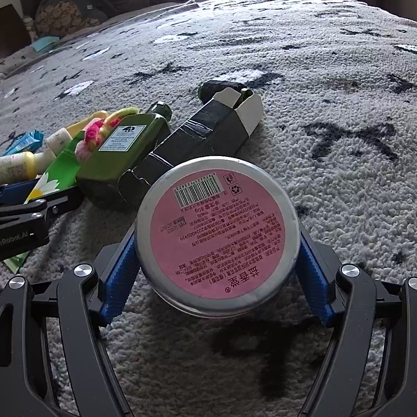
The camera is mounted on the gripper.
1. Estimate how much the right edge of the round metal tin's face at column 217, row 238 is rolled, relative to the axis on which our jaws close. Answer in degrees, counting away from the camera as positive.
3
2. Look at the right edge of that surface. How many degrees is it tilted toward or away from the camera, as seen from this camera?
4 degrees away
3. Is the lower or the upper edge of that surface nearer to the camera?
lower
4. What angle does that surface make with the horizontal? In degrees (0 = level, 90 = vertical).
23 degrees
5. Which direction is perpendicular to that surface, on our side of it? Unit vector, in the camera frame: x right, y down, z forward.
(0.04, -0.29, -0.96)
